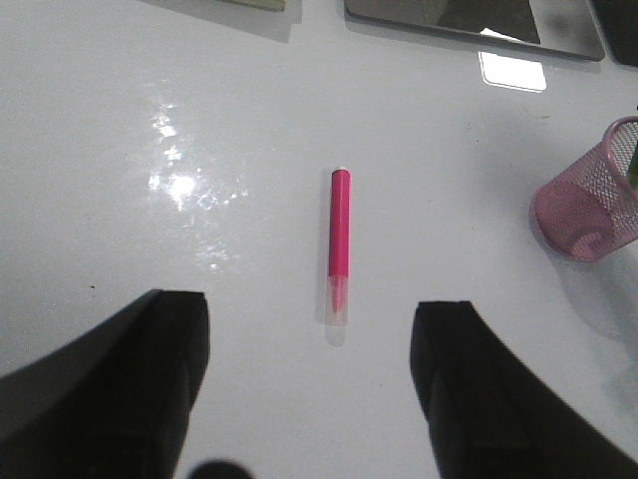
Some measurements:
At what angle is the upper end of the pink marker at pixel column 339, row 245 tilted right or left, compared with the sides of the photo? right by 1 degree
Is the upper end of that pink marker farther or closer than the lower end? farther
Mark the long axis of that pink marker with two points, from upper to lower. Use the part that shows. column 341, row 168 and column 337, row 325
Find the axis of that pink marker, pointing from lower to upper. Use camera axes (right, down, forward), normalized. [0.04, -0.92, 0.39]
